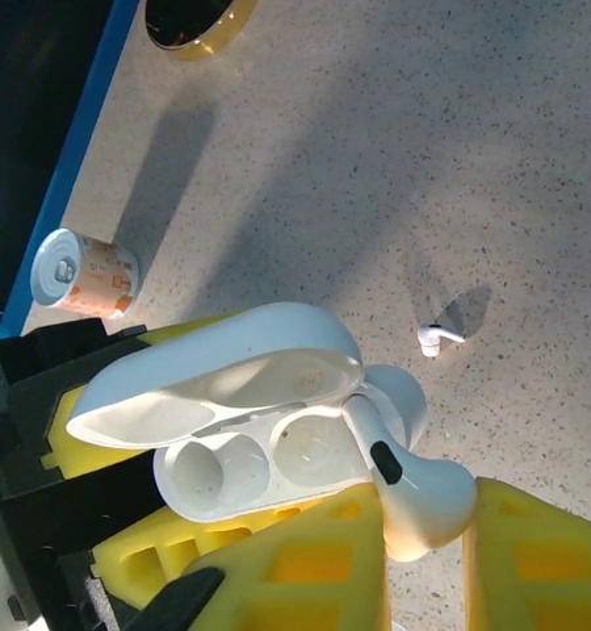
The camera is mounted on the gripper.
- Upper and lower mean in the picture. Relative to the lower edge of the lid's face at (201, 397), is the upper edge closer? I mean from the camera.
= yep
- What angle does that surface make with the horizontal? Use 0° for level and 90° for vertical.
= 73°
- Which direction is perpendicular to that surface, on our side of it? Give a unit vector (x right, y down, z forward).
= [-0.02, 0.82, -0.58]
